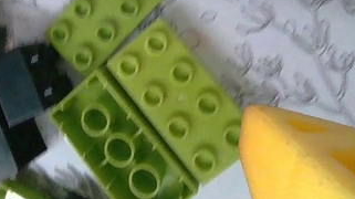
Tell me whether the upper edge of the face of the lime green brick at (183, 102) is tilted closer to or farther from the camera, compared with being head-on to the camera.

closer to the camera

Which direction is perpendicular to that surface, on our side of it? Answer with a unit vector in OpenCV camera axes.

[-0.07, 0.16, -0.98]

